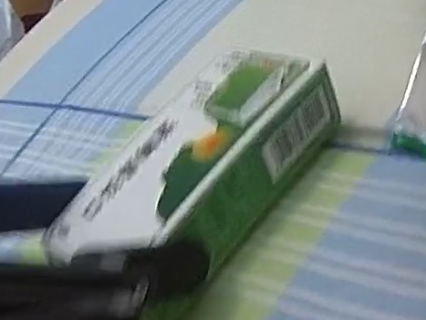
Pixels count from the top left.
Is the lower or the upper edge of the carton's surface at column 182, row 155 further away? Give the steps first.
Normal (right, down, forward): [-0.35, -0.72, -0.59]
Result: upper

